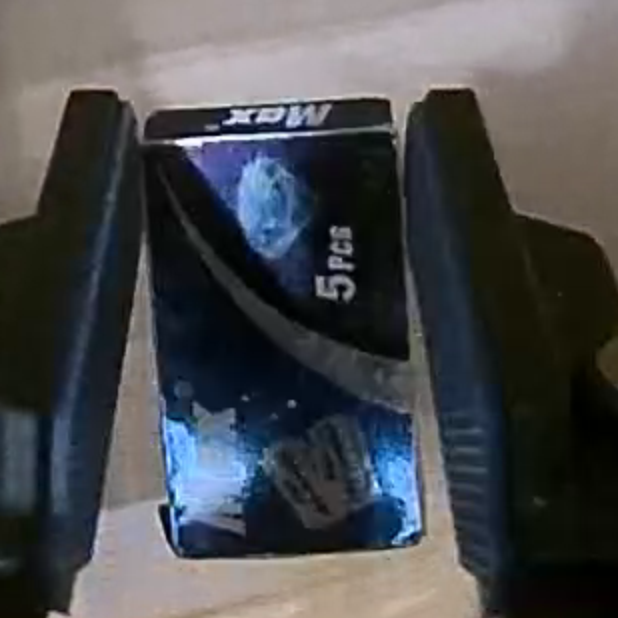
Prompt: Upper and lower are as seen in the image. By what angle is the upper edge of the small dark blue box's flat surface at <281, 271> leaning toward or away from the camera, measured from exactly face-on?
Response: 3 degrees away.

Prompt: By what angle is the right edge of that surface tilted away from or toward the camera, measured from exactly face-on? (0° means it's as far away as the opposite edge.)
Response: 1 degree away.

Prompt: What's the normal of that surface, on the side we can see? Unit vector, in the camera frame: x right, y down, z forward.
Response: (0.04, -0.03, -1.00)

